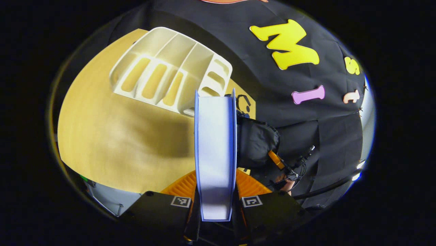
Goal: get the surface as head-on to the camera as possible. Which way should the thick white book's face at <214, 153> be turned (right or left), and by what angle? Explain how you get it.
Normal (right, down, forward): (0.03, -0.13, -0.99)
Result: 0 degrees

